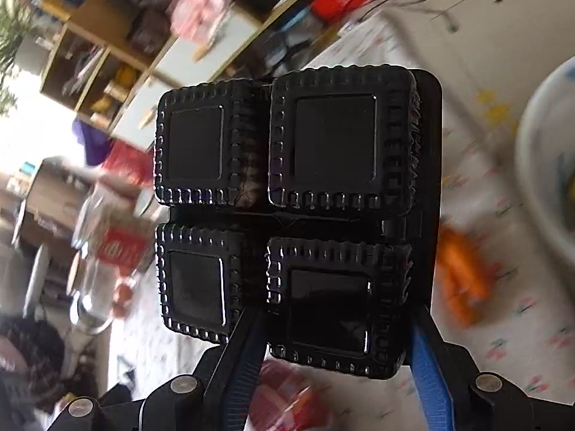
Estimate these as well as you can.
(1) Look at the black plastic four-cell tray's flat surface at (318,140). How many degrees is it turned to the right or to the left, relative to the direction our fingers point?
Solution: To the left by 17 degrees
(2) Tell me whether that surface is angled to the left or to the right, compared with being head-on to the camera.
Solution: To the left
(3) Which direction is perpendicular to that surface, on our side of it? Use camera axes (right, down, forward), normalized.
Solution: [-0.41, 0.06, -0.91]
